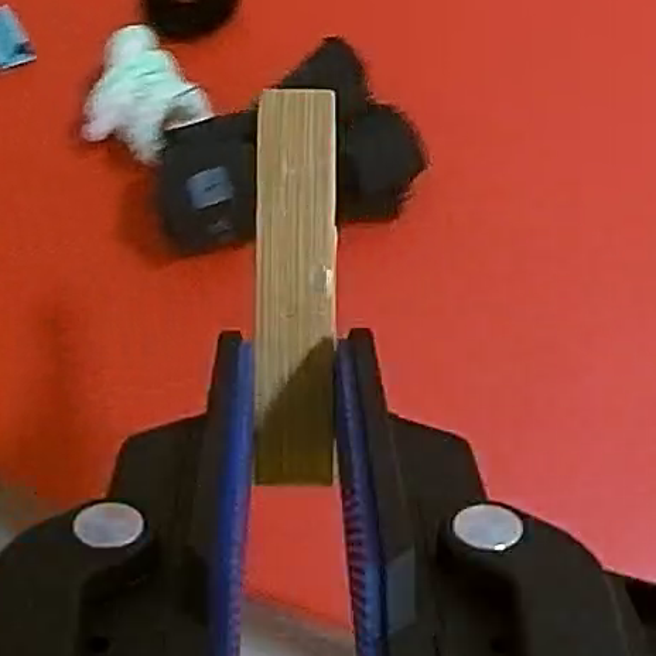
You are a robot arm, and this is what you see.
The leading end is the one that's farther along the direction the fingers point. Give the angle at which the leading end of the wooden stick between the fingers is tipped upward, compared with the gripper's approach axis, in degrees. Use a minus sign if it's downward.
60
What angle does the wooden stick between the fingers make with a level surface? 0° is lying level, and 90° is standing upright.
20 degrees
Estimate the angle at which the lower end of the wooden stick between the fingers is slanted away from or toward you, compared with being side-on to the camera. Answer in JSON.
{"direction": "toward", "degrees": 6}
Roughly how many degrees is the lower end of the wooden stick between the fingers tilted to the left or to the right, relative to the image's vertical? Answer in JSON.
{"direction": "none", "degrees": 0}
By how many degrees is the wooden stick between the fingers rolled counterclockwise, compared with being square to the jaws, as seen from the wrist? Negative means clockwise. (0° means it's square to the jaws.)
0
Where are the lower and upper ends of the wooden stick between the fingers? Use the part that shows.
<296, 484> and <295, 91>
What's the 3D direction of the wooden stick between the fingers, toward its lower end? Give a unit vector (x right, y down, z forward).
x=0.01, y=1.00, z=-0.05
